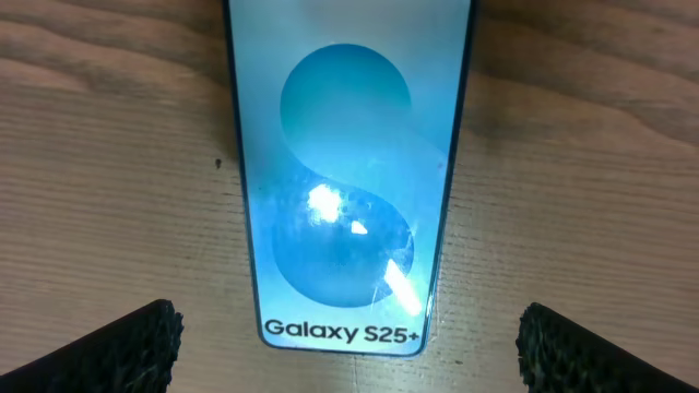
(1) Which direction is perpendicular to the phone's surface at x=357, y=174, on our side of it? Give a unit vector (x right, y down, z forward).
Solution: (-0.05, 0.42, -0.91)
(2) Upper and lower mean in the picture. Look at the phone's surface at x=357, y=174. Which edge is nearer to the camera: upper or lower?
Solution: upper
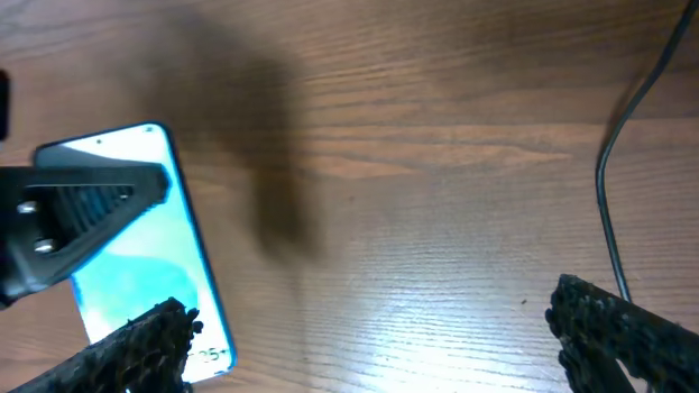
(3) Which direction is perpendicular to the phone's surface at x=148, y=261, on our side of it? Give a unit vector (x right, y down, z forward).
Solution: (0.04, 0.09, -0.99)
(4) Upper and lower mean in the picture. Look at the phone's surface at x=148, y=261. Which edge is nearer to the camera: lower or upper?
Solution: upper
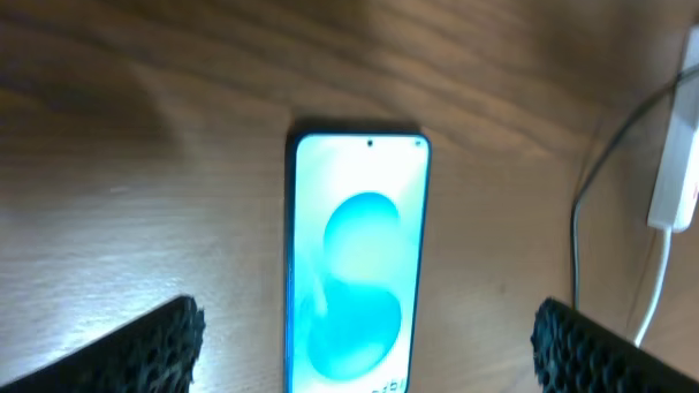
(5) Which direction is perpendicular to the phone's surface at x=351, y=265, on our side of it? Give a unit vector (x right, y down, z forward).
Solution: (0.48, 0.23, -0.84)
